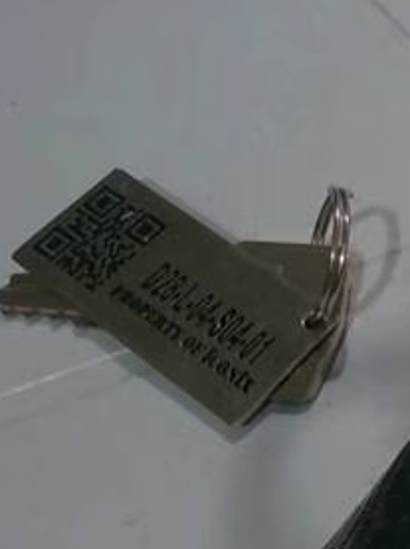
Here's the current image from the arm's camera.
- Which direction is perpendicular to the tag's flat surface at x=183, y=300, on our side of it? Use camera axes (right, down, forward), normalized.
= x=-0.37, y=-0.59, z=-0.72
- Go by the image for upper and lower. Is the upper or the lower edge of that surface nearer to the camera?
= Lower.
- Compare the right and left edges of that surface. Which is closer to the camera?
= Right.
